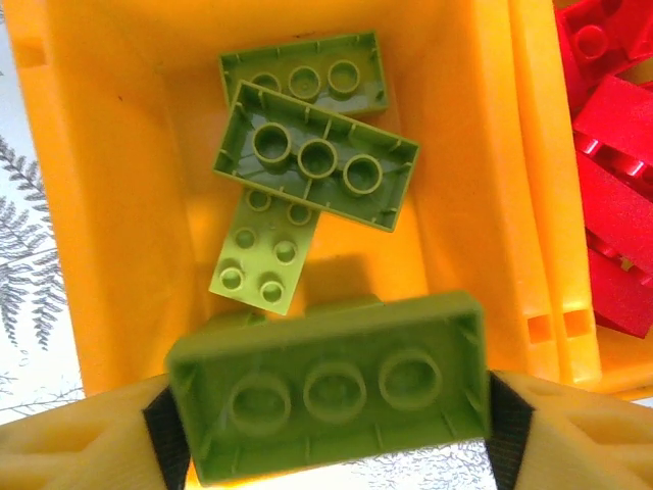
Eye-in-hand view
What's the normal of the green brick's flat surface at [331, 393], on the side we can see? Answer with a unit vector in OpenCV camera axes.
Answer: [0.04, 0.28, -0.96]
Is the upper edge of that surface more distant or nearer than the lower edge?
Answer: Nearer.
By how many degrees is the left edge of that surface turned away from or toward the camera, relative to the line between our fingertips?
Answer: 3 degrees toward the camera.
